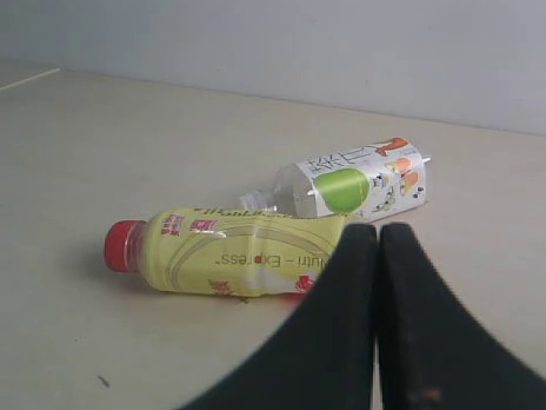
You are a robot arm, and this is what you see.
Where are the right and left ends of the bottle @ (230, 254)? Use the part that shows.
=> (344, 259) and (104, 248)
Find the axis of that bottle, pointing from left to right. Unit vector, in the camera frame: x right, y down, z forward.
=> (0.95, 0.05, -0.31)
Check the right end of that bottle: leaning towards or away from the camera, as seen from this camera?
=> towards
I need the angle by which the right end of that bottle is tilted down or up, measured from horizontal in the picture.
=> 3 degrees down
